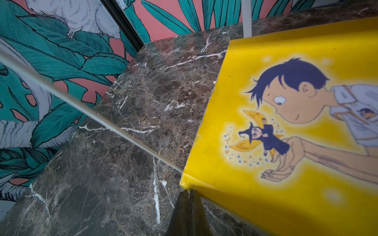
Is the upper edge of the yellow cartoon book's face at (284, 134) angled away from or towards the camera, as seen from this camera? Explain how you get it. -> Normal (right, down, forward): [-0.42, -0.46, -0.78]
Result: Away.
